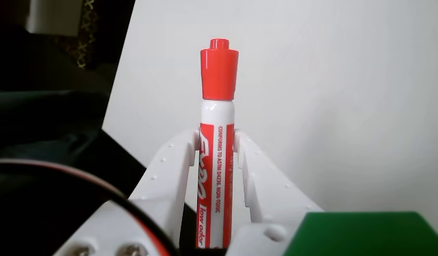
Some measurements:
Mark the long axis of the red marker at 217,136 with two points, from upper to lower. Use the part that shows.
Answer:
220,39 and 213,247
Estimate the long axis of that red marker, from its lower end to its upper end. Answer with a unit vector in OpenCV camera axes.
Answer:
x=0.04, y=-0.98, z=-0.20
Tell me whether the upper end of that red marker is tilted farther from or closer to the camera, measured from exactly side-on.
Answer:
Closer to the camera
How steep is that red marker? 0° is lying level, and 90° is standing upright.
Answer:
5 degrees
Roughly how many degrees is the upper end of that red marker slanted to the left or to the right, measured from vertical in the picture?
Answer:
To the right by 2 degrees
